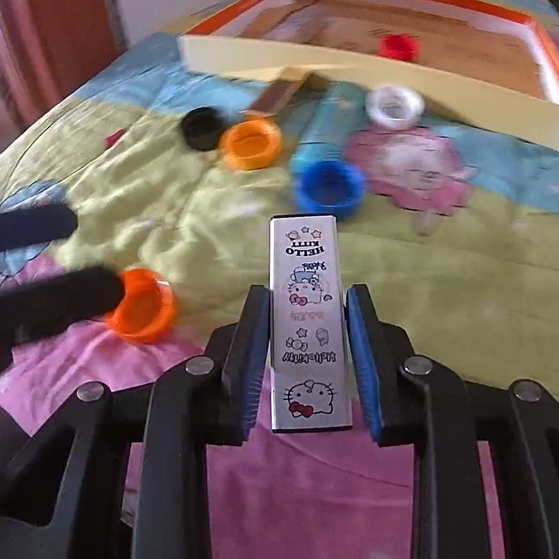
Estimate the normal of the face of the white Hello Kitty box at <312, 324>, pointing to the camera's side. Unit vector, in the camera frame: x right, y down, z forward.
x=-0.14, y=-0.38, z=-0.91

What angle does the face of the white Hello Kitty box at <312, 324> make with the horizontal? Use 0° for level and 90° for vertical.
9 degrees.

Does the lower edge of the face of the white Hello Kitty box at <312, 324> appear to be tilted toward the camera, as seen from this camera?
Yes.

